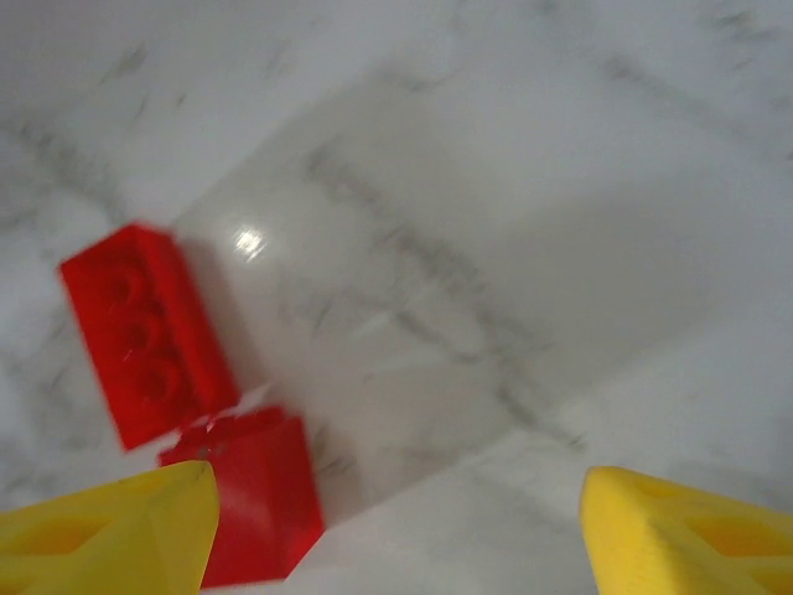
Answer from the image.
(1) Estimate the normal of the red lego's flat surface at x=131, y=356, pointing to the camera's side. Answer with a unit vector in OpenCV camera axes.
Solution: (-0.15, -0.07, -0.99)
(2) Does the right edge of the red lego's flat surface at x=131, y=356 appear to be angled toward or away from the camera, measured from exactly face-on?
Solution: Toward the camera.
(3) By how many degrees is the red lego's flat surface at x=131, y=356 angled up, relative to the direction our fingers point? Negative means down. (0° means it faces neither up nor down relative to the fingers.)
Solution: 28
